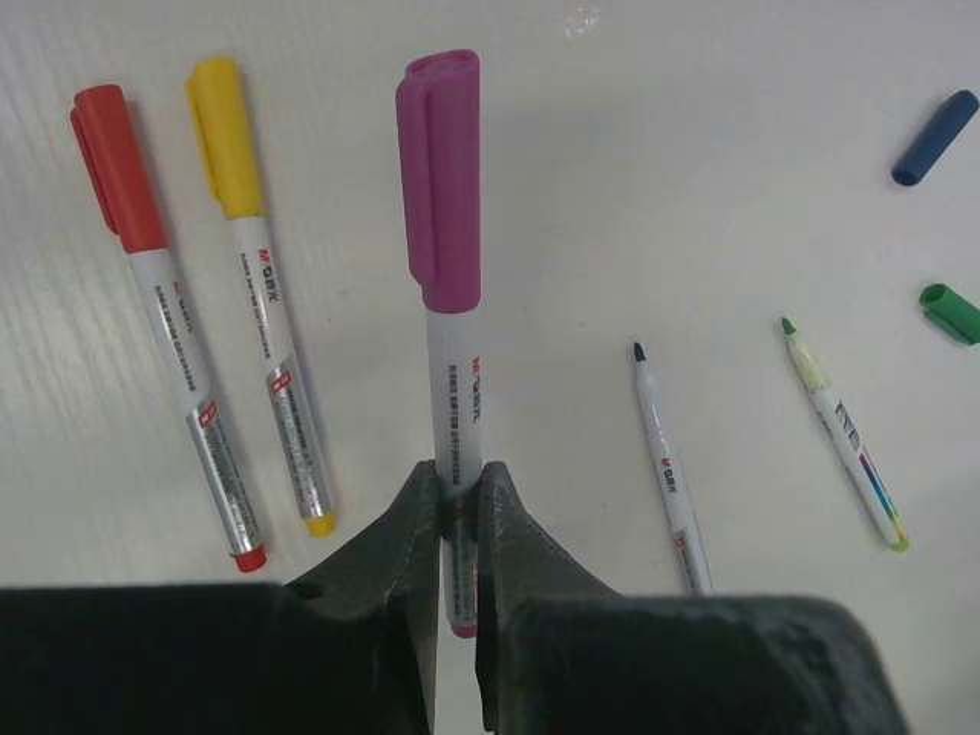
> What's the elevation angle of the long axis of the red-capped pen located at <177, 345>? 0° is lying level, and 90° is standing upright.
0°.
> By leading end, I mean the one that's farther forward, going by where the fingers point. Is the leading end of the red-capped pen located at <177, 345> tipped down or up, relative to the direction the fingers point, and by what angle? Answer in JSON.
{"direction": "up", "degrees": 57}
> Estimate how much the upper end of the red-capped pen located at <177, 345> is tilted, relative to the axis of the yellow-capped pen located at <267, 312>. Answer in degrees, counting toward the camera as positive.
-1
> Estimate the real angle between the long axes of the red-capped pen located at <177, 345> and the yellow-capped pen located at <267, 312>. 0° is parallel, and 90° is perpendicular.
3°.
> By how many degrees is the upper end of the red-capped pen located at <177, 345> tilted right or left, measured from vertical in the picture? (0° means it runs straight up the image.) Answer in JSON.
{"direction": "left", "degrees": 19}
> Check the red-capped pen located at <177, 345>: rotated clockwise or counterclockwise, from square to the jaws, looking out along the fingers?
Counterclockwise.
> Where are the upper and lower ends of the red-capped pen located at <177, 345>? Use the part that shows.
<87, 86> and <257, 569>
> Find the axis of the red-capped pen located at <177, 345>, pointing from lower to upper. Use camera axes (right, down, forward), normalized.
[-0.21, -0.95, -0.23]
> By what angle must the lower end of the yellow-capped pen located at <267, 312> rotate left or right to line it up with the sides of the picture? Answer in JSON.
{"turn": "left", "degrees": 14}
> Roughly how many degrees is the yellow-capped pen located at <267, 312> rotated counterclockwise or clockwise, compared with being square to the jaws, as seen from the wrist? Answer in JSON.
{"direction": "counterclockwise", "degrees": 11}
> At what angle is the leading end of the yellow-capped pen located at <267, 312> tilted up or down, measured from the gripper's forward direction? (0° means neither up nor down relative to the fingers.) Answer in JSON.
{"direction": "up", "degrees": 56}
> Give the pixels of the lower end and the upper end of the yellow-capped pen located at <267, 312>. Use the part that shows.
<324, 535> and <204, 57>
